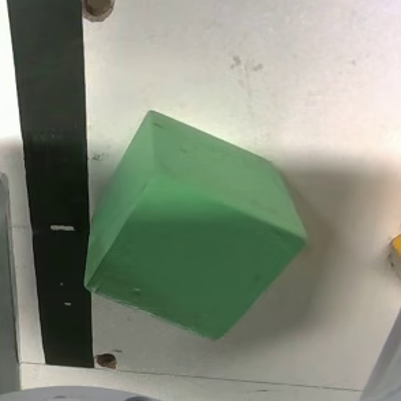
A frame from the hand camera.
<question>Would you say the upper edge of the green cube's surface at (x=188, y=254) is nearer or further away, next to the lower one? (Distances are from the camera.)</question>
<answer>Nearer</answer>
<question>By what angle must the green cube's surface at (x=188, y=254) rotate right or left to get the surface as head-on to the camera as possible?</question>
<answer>Turn it 7 deg left</answer>
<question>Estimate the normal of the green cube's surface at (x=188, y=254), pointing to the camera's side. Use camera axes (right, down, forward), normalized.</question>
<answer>[0.12, 0.50, -0.86]</answer>
